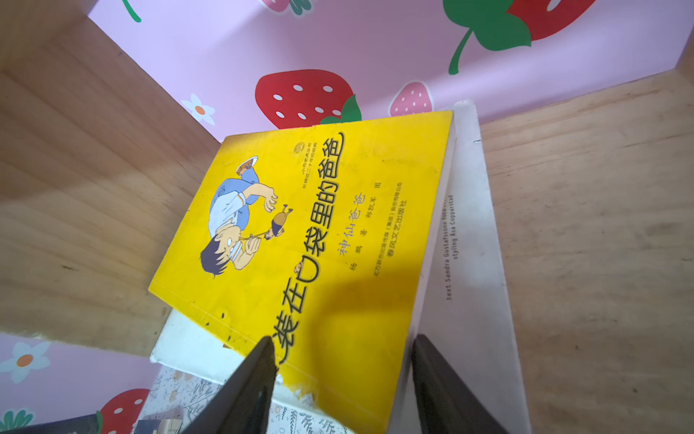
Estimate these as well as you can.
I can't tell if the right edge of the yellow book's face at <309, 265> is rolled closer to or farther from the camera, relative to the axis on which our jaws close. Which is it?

closer

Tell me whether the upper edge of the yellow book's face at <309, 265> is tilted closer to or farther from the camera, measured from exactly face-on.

farther

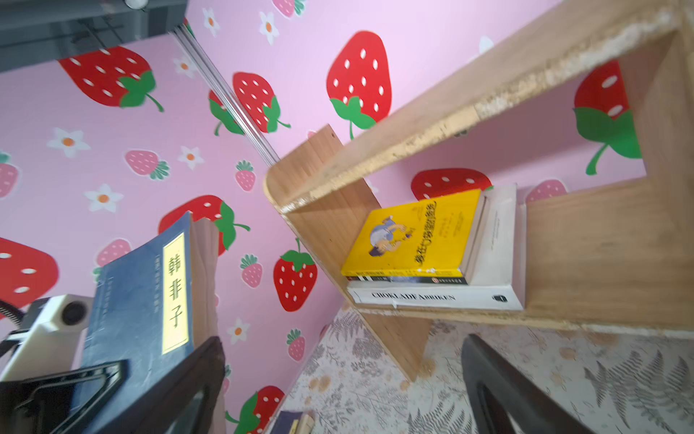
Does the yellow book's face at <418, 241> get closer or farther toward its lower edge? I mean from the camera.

closer

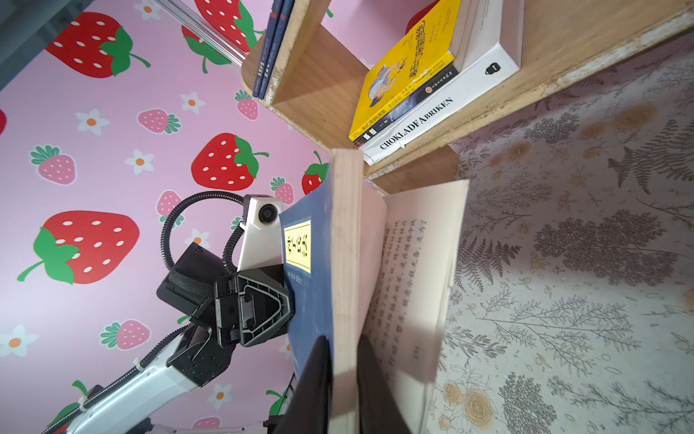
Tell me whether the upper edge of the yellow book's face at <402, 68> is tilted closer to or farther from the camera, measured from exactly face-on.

farther

